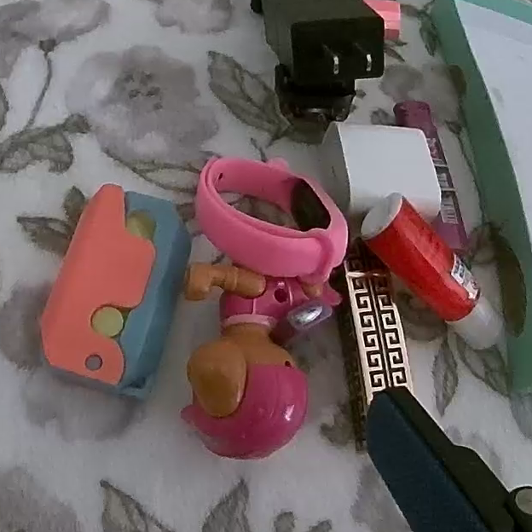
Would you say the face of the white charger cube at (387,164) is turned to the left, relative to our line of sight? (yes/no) No.
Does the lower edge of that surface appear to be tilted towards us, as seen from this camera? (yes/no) Yes.
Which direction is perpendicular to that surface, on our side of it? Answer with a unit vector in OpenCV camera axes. (0.20, -0.38, -0.91)
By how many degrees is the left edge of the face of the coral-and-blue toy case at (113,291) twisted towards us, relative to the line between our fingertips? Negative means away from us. 1
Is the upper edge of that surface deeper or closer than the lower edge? Deeper.
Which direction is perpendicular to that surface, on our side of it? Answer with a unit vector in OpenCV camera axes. (0.25, -0.38, -0.89)
